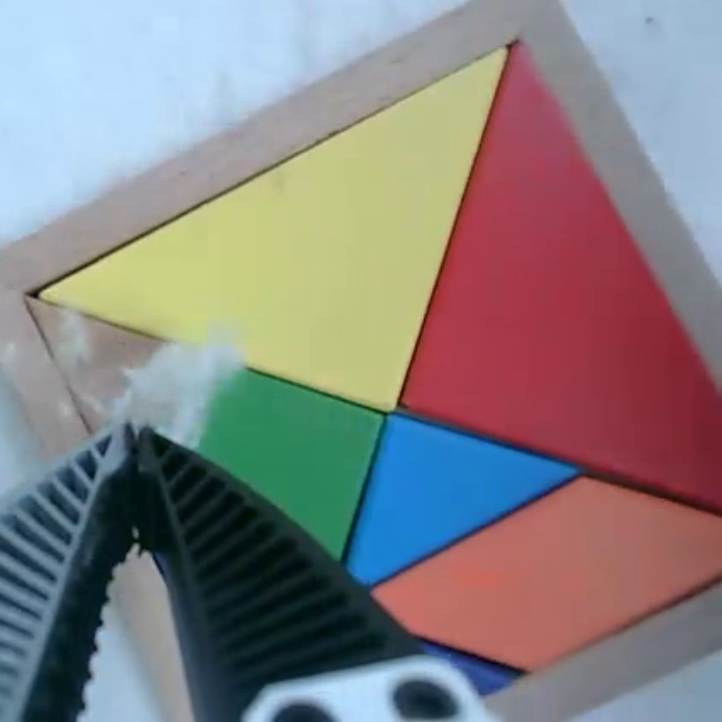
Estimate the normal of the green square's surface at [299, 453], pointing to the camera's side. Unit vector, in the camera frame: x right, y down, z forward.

[0.08, 0.02, -1.00]

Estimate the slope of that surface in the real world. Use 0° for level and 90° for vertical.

2 degrees

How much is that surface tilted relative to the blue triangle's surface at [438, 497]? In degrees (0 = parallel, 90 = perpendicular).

3 degrees

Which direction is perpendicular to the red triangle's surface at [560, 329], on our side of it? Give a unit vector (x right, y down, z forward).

[0.12, -0.01, -0.99]

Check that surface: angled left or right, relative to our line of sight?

Right

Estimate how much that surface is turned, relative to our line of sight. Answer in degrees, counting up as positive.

3

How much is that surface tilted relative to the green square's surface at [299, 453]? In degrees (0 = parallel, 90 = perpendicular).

3 degrees

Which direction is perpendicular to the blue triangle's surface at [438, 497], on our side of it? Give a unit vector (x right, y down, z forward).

[0.13, 0.01, -0.99]

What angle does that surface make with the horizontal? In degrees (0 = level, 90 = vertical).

3 degrees

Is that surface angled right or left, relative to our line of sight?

Right

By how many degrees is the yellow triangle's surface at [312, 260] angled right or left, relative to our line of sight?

3 degrees right

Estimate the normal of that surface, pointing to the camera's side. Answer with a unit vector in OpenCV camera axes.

[0.11, -0.01, -0.99]

